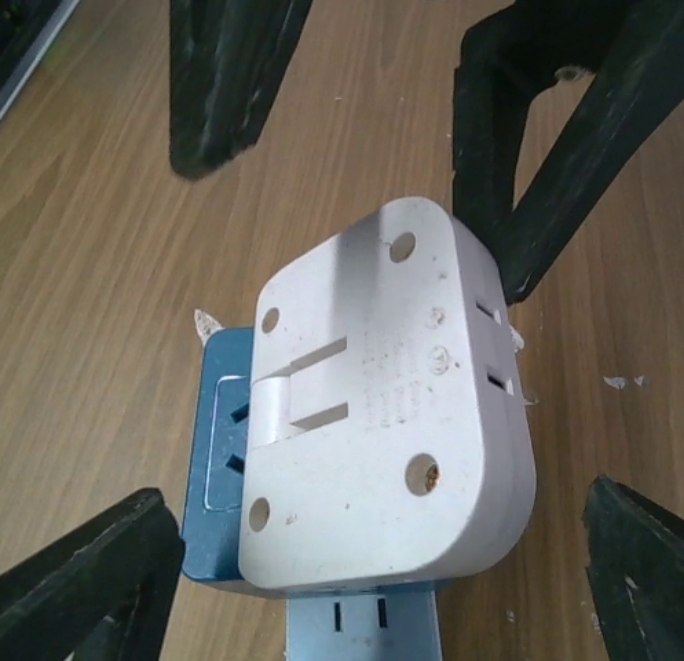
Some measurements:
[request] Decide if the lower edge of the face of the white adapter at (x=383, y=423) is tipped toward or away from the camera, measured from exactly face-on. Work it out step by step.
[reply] Normal (right, down, forward): (-0.68, -0.33, -0.65)
Result: toward the camera
